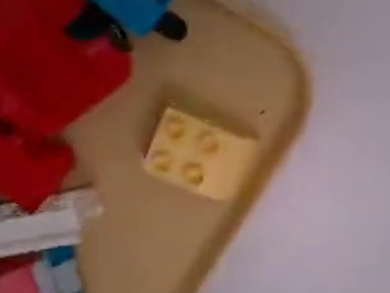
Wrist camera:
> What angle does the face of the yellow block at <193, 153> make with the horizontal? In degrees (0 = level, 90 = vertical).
1 degree
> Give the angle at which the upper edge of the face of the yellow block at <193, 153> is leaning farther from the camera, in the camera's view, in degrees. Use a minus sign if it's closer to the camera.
-17
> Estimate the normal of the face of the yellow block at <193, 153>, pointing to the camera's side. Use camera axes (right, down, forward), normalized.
(-0.03, 0.28, -0.96)
